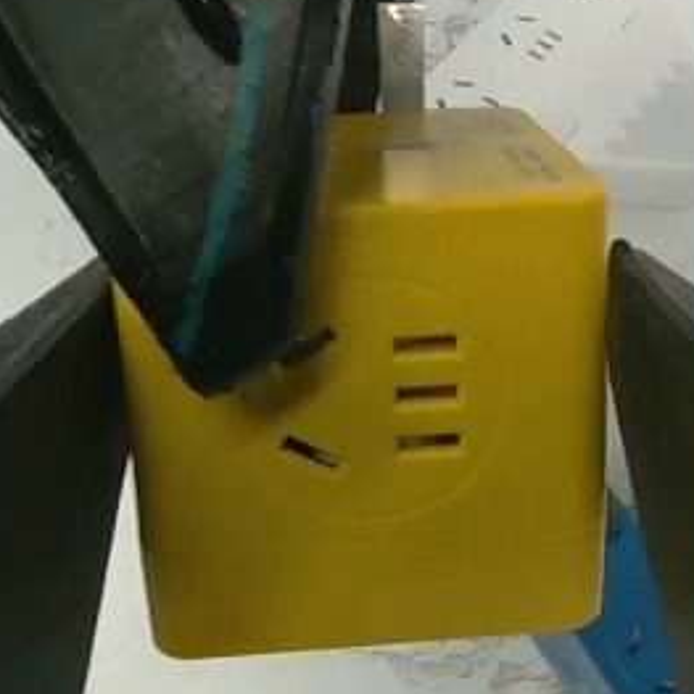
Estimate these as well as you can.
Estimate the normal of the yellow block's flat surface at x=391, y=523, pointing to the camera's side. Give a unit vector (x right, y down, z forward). (0.02, 0.39, -0.92)
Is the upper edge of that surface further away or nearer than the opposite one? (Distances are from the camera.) Nearer
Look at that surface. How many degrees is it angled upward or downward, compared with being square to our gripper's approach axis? 38° upward
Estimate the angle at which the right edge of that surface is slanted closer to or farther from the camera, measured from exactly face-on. 4° farther from the camera
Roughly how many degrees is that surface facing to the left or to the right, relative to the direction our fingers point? 4° to the right
